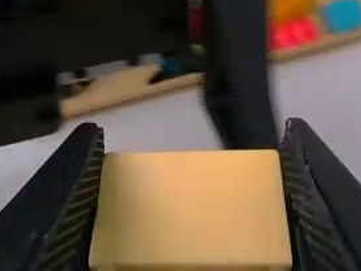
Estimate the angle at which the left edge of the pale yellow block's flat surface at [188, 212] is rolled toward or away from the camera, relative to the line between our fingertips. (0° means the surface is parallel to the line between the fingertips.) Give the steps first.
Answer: Normal (right, down, forward): (-0.07, -0.48, -0.88)
Line between the fingertips: (1.00, 0.00, -0.02)
Result: away from the camera by 2°
